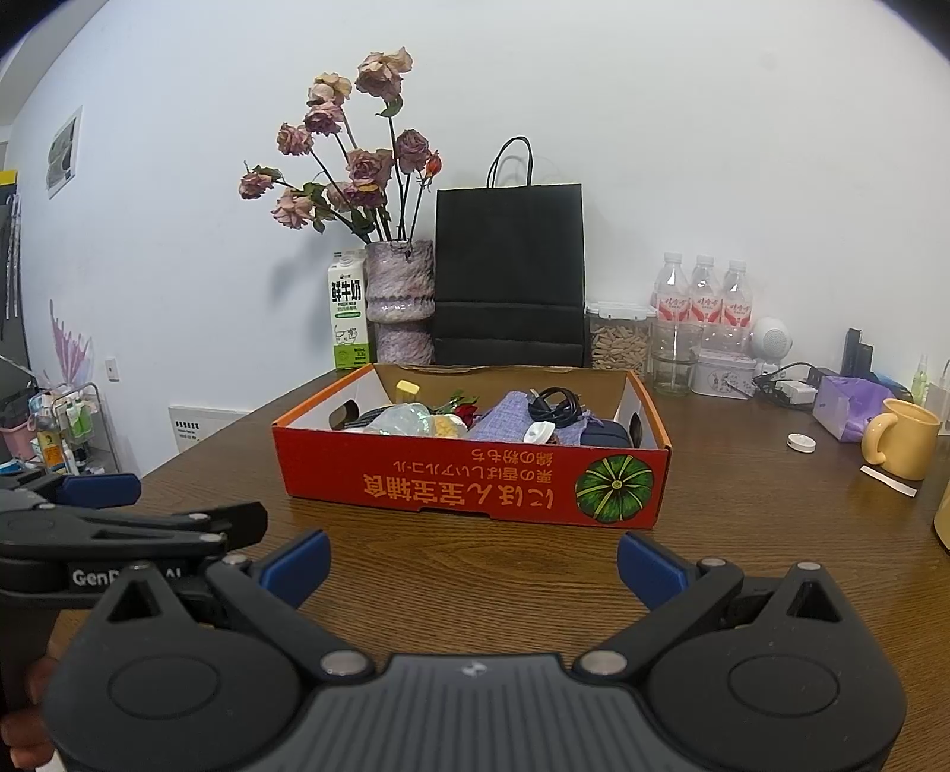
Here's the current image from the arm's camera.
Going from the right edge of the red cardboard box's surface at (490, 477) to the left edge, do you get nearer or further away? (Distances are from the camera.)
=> Further away.
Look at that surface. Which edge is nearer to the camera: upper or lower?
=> Upper.
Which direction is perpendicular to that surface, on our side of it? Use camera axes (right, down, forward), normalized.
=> [-0.19, 0.34, -0.92]
